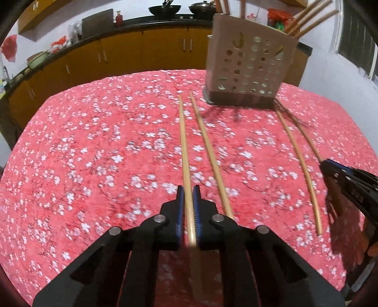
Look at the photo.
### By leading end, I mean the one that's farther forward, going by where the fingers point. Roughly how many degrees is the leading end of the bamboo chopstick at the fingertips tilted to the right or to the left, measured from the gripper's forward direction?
5 degrees left

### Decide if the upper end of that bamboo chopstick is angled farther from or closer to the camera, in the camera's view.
Farther

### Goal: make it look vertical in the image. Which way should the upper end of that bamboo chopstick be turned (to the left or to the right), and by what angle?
Turn it 5 degrees right

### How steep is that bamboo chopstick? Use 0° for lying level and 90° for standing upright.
8 degrees

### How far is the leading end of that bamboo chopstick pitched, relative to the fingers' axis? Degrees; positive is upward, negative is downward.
30

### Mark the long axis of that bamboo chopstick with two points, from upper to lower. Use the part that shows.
(180, 95) and (192, 247)

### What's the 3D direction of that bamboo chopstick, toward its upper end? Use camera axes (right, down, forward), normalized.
[-0.08, -0.70, 0.71]

